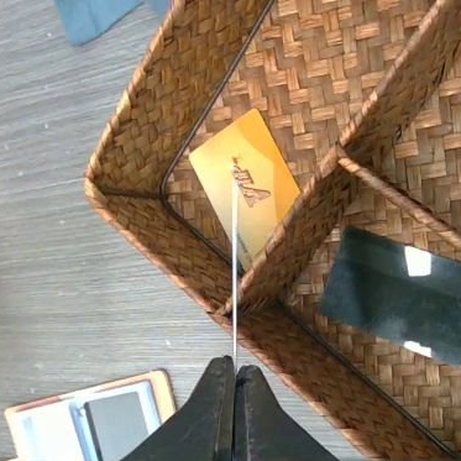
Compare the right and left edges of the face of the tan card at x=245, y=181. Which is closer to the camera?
right
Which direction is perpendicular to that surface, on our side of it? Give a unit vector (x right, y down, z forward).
[-0.43, -0.03, -0.90]
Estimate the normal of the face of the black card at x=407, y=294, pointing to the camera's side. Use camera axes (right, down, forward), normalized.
[-0.43, 0.00, -0.90]
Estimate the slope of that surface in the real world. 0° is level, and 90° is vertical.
0 deg
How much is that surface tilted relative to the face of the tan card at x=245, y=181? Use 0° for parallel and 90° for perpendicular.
2 deg
